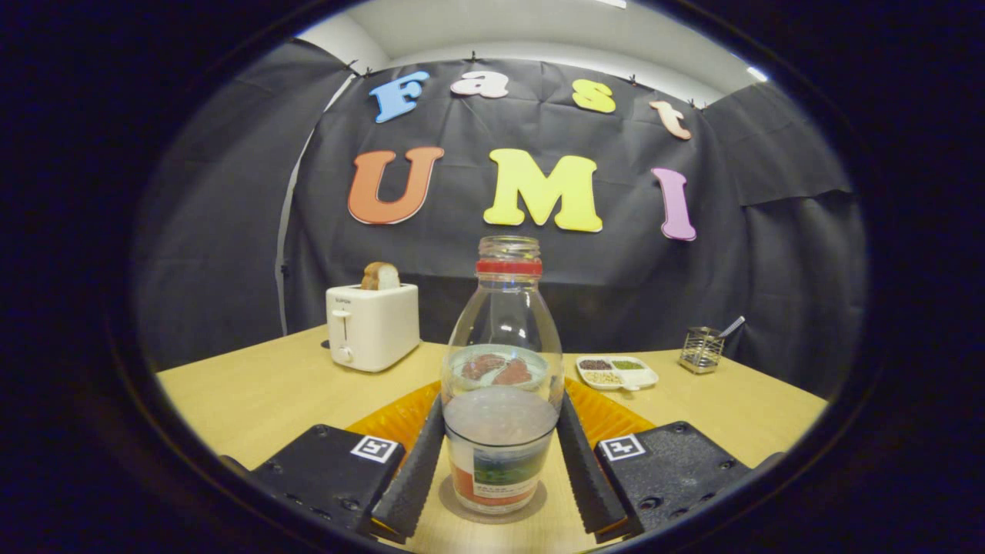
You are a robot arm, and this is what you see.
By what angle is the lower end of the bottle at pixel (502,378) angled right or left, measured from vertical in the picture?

left by 5 degrees

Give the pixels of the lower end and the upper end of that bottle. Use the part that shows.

(489,513) and (514,236)

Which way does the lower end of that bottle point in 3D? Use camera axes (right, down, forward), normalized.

x=-0.08, y=0.98, z=-0.19

